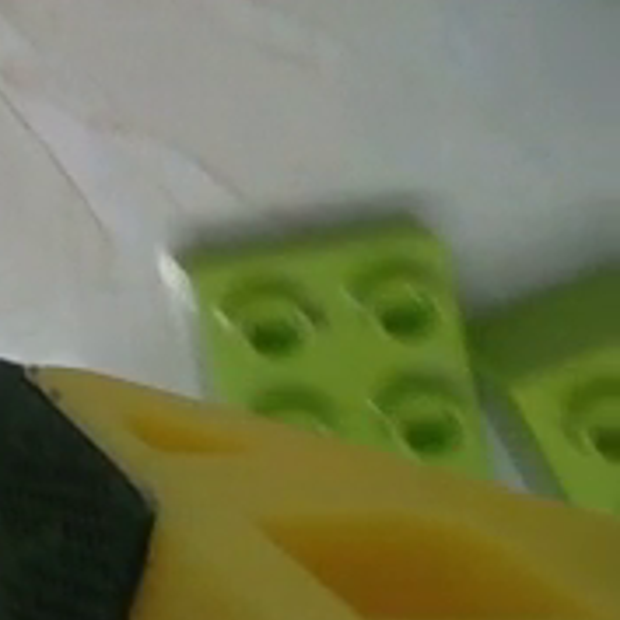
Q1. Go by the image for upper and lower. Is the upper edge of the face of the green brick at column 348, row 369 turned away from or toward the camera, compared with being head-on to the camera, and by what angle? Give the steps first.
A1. Normal (right, down, forward): [0.24, 0.29, -0.93]
Result: Toward the camera by 20 deg.

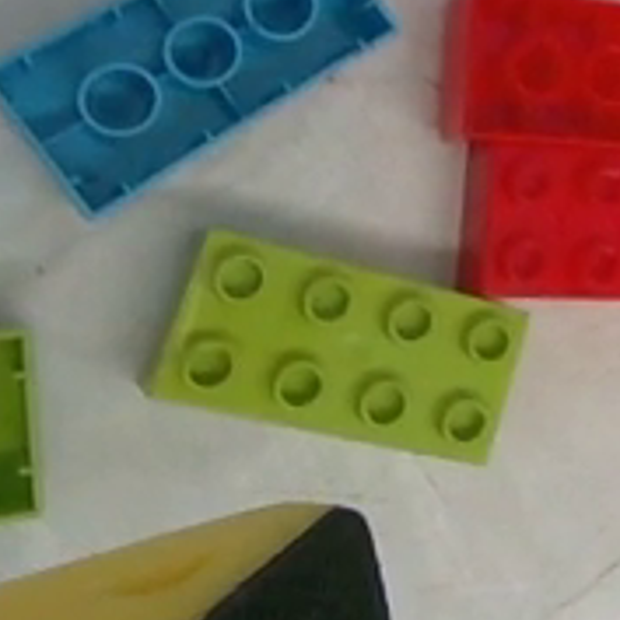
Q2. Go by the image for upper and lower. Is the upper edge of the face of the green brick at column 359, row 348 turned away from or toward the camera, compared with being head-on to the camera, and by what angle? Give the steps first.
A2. Normal (right, down, forward): [0.17, 0.03, -0.98]
Result: Toward the camera by 3 deg.

